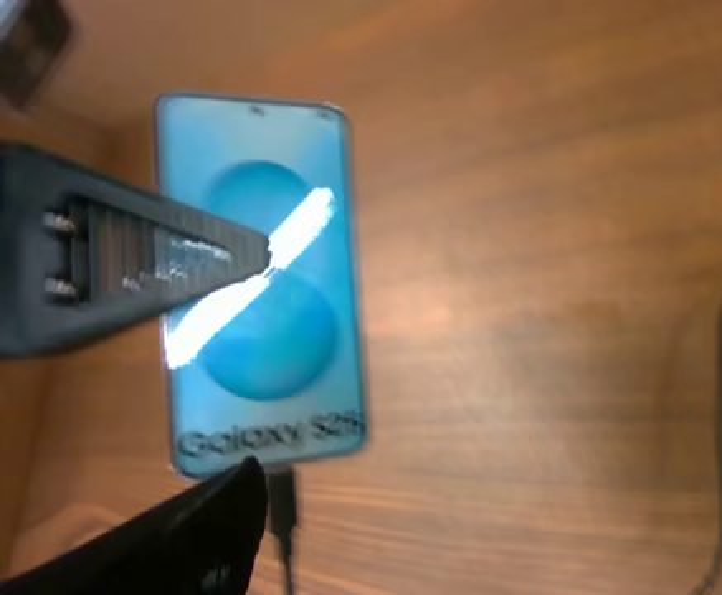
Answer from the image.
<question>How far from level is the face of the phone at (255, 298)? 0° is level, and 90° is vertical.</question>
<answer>51°.</answer>
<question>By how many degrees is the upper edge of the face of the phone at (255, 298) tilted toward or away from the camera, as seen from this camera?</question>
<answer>5° away from the camera.</answer>
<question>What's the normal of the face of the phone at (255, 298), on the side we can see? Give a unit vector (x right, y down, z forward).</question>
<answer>(0.13, -0.09, -0.99)</answer>
